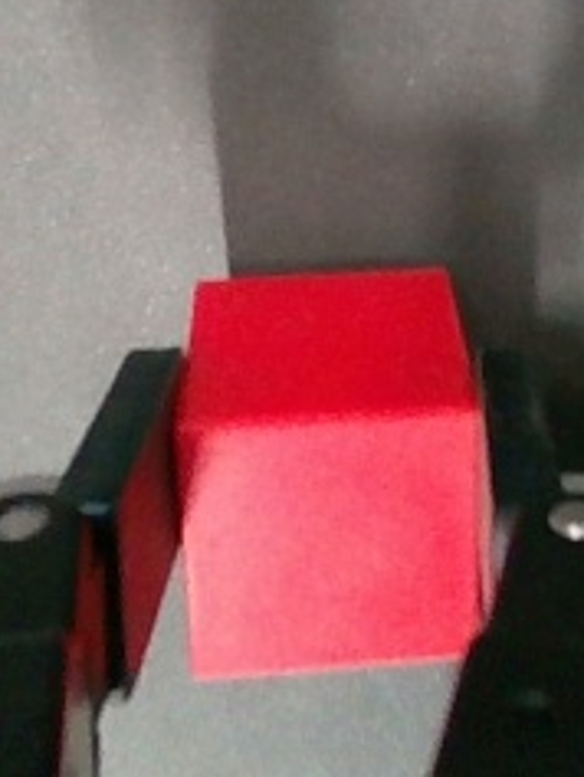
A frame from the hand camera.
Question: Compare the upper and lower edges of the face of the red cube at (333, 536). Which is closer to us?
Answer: Upper

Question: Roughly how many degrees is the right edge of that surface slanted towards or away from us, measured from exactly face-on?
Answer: 0°

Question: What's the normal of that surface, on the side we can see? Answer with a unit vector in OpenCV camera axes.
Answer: [-0.03, 0.46, -0.89]

